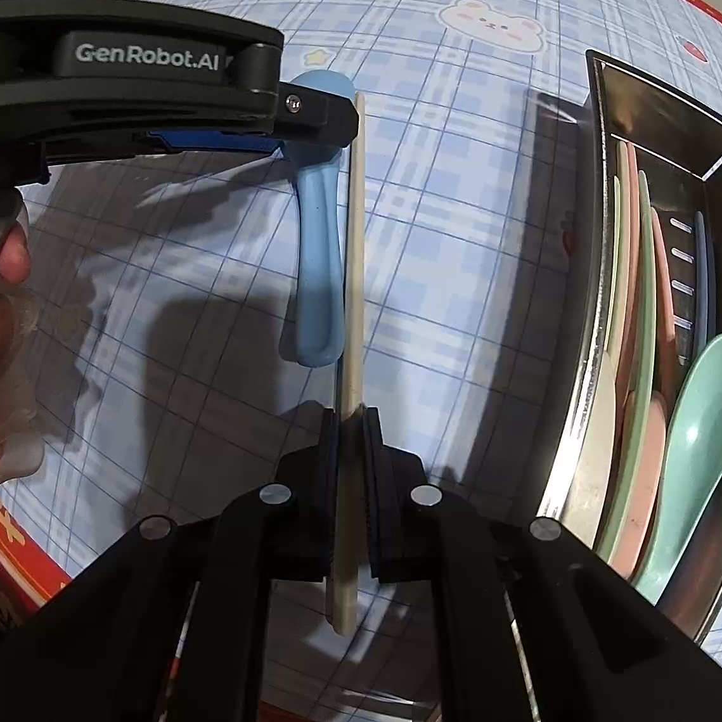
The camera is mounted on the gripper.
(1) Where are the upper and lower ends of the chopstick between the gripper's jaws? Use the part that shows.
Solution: 357,92 and 346,635
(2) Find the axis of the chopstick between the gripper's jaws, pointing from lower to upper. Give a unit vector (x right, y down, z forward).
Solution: (0.02, -0.98, 0.18)
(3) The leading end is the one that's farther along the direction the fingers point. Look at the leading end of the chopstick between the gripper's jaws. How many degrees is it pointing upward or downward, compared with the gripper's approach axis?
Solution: 59 degrees up
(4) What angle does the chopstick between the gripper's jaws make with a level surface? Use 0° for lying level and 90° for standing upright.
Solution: 3 degrees
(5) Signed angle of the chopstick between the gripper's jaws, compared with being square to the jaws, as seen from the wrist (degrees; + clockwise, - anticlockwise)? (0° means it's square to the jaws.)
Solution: 1
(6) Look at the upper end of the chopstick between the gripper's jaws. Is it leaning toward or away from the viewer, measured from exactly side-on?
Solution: away
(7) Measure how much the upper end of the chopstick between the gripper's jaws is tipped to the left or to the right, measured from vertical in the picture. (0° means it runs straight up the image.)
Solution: 1 degree right
